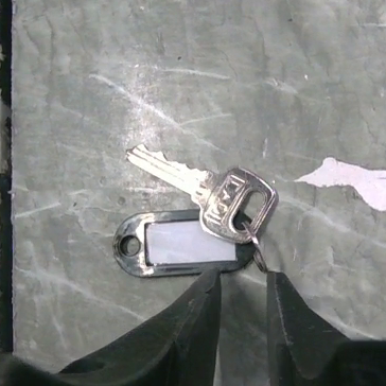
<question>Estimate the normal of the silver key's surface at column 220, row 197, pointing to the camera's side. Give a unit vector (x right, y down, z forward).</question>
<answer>(-0.23, -0.11, -0.97)</answer>
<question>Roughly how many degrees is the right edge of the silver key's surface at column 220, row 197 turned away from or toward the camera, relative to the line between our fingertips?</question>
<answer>4° toward the camera</answer>
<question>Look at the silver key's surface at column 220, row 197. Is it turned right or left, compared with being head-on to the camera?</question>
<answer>left</answer>
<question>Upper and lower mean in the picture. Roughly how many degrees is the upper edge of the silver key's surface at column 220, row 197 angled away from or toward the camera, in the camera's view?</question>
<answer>6° away from the camera</answer>
